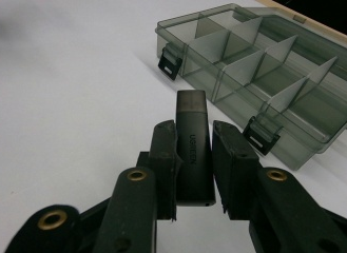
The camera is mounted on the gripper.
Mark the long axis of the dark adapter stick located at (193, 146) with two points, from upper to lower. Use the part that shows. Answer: (189, 90) and (198, 205)
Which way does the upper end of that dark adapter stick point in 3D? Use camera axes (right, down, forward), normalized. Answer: [-0.03, -0.90, 0.44]
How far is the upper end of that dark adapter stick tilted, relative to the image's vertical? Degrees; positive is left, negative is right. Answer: 4
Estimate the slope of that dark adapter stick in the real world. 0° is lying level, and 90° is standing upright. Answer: 14°
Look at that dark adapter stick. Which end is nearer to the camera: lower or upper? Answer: lower
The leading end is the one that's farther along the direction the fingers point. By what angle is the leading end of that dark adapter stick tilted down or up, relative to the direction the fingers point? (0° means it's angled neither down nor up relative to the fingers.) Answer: 46° up
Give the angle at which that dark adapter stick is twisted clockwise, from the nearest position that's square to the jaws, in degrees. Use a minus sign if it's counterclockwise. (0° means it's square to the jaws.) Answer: -3
